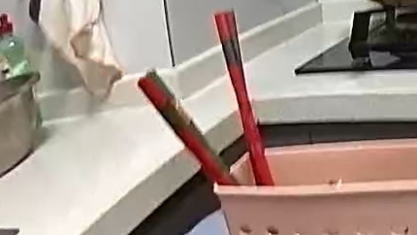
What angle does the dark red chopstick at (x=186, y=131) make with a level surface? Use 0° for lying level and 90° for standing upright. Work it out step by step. Ends: upper (x=145, y=74); lower (x=229, y=188)
Axis, lower to upper (right, down, forward): (-0.60, -0.78, -0.19)
Up: (-0.26, -0.93, -0.26)
Result: 68 degrees.
